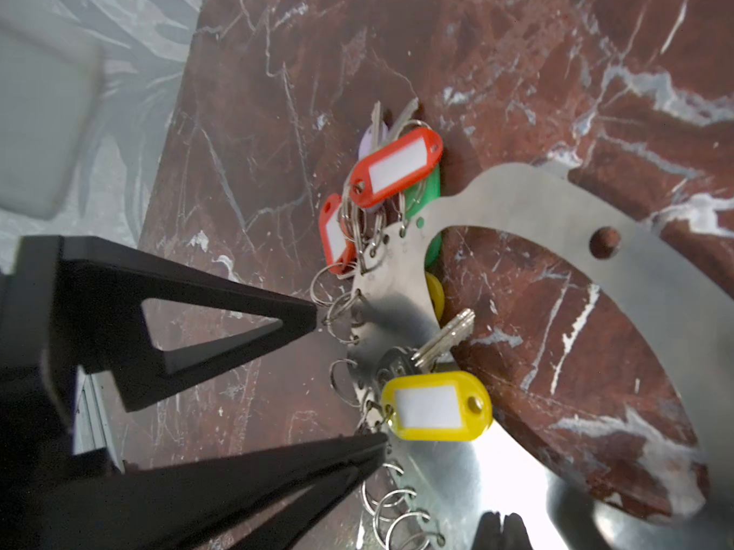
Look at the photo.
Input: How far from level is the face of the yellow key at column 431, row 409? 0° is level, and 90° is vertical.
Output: 11 deg
